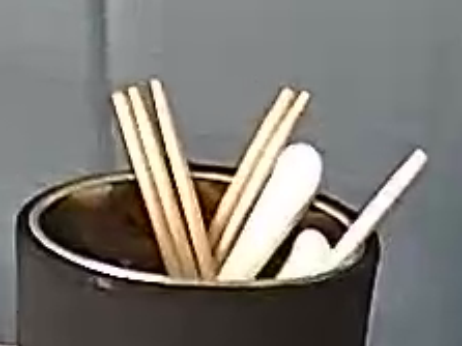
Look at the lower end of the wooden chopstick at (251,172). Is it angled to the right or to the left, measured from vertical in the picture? left
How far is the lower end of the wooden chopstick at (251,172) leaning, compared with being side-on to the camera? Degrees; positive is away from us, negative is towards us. -7
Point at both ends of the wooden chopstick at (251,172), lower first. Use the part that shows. (206,260) and (297,86)
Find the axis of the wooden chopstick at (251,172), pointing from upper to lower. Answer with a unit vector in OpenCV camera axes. [-0.43, 0.89, -0.12]
